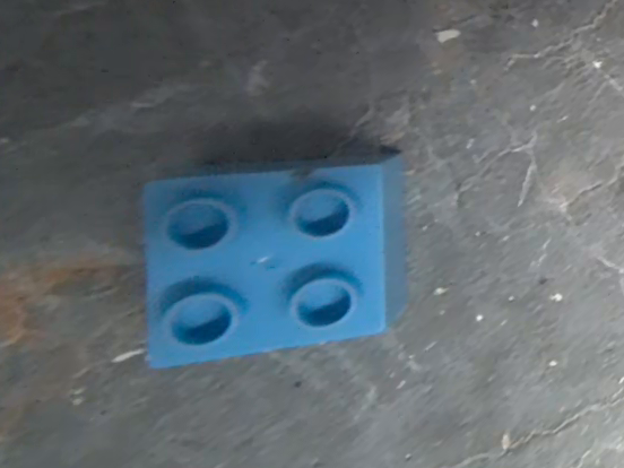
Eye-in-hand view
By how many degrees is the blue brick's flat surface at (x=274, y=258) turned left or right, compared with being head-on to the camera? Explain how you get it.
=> Normal (right, down, forward): x=-0.23, y=0.16, z=-0.96
Result: Left by 15°.
